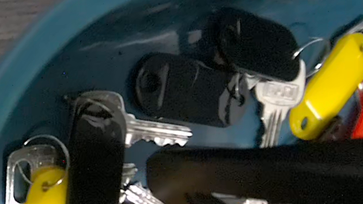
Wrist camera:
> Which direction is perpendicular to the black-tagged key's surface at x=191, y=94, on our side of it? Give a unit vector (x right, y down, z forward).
x=0.64, y=0.11, z=-0.76
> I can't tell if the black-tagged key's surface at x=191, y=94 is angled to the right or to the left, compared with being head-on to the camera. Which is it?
Right
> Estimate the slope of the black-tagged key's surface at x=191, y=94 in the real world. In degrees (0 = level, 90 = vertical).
2 degrees
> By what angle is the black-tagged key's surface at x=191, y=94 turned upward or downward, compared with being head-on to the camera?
Down by 8 degrees
